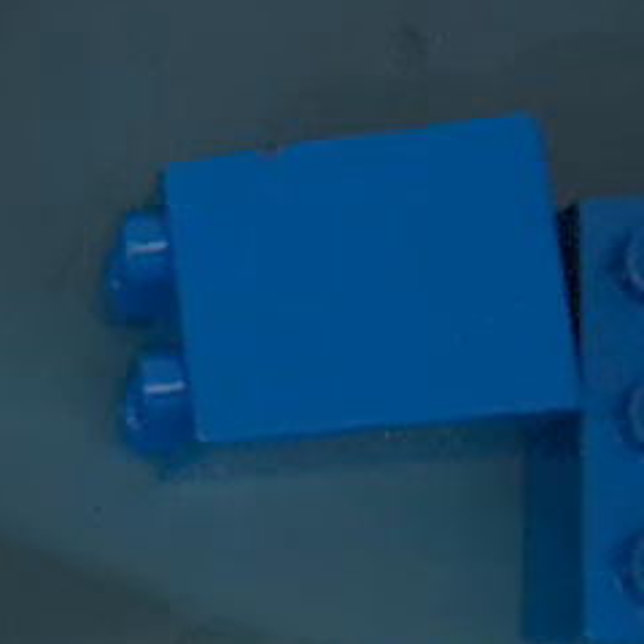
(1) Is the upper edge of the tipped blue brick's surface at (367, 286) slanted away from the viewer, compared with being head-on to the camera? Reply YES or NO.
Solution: YES
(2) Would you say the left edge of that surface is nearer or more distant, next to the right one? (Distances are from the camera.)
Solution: Nearer.
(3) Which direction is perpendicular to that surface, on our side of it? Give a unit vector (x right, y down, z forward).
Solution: (0.18, -0.20, -0.96)
